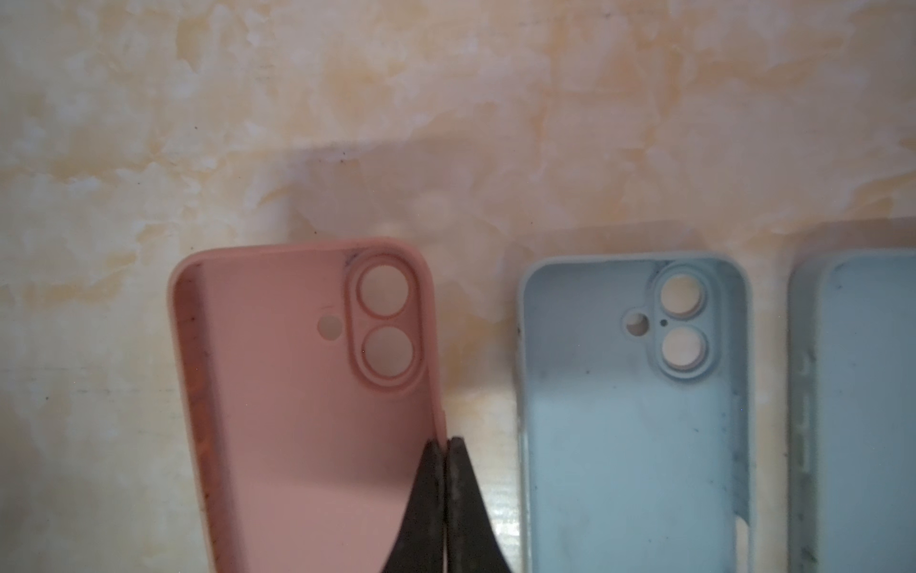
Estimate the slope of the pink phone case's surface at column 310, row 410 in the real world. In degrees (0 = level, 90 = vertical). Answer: 5°.
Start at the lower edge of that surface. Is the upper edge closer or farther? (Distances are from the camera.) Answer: Closer.
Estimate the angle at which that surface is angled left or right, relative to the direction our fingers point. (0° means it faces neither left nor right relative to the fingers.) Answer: Left by 3°.
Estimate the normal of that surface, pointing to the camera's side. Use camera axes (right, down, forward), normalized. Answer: [-0.03, 0.13, -0.99]
